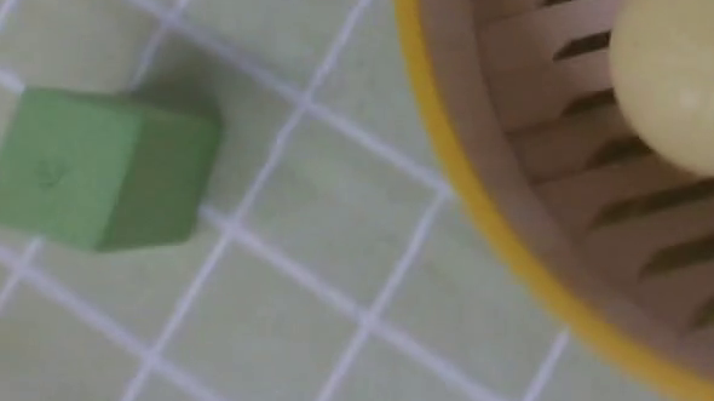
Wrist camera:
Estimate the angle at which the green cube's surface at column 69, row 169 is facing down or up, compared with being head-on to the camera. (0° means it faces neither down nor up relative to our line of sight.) 5 degrees up
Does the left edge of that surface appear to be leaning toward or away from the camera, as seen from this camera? away
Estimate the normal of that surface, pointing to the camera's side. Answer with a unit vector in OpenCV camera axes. x=-0.45, y=-0.03, z=-0.89
